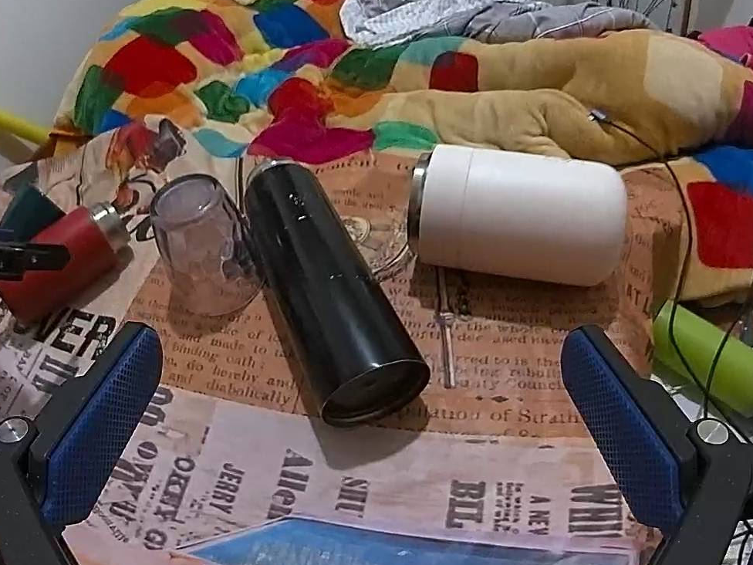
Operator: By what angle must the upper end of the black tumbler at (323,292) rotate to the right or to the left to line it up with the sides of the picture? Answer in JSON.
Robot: {"turn": "right", "degrees": 25}
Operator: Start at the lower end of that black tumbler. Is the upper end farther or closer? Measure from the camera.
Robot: Farther
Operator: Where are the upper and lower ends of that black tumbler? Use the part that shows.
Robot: (266,164) and (383,416)
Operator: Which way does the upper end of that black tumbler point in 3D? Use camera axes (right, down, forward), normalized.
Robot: (-0.40, -0.69, 0.60)
